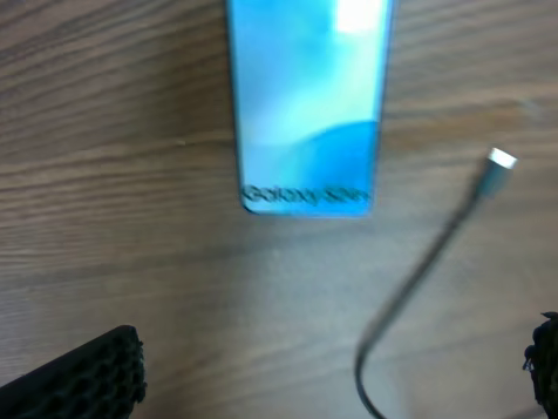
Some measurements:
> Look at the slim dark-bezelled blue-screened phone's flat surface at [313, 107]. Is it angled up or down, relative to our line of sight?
Down
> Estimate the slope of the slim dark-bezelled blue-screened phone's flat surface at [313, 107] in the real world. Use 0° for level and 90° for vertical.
0°
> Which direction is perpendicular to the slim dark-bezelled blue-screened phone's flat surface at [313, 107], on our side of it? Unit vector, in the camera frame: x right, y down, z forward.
(-0.05, 0.47, -0.88)
